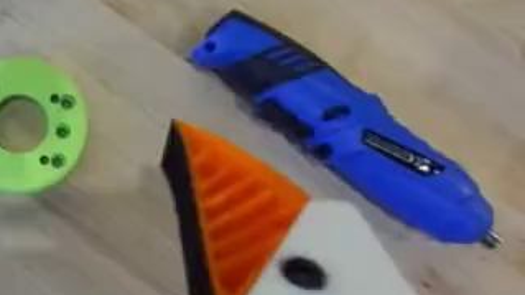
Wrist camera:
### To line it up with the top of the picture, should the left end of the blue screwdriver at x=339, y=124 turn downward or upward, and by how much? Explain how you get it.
Ends: left x=213, y=23; right x=493, y=249
Result: turn it 39° downward

